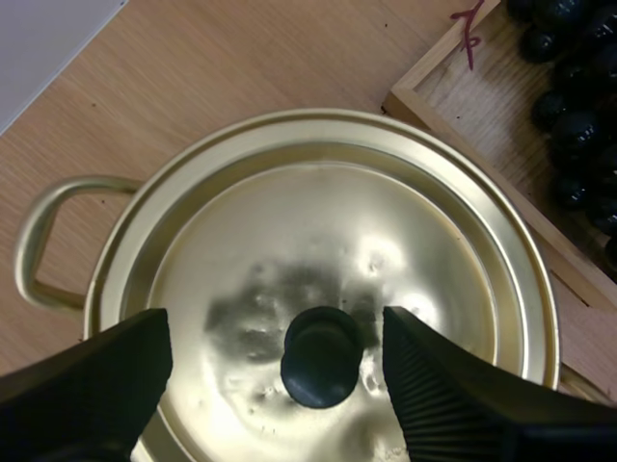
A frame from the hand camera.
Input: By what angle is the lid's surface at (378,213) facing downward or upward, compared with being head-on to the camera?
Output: 6 degrees up
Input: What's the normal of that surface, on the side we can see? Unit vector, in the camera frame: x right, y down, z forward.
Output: (-0.05, -0.06, -1.00)
